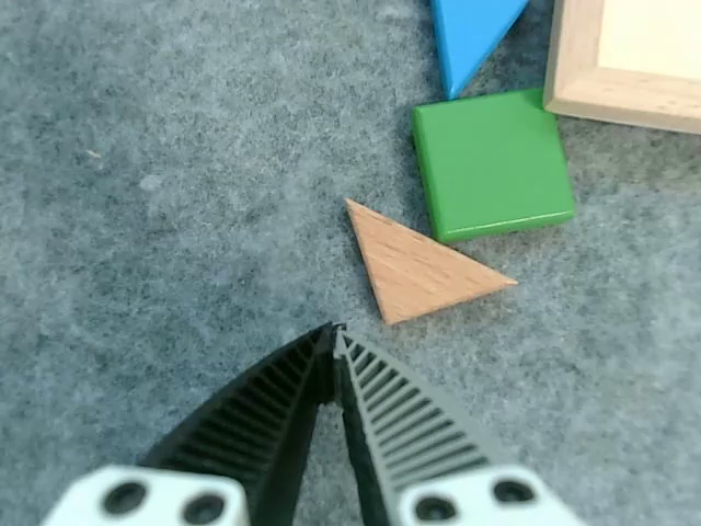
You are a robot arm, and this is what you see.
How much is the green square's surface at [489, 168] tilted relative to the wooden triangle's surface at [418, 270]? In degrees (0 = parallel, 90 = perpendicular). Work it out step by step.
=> Normal (right, down, forward): (-0.03, -0.09, -1.00)
Other normal: (-0.07, -0.07, -1.00)
Result: 3°
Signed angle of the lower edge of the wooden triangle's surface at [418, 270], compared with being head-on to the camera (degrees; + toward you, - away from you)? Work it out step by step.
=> Normal (right, down, forward): (-0.07, -0.07, -1.00)
Result: 3
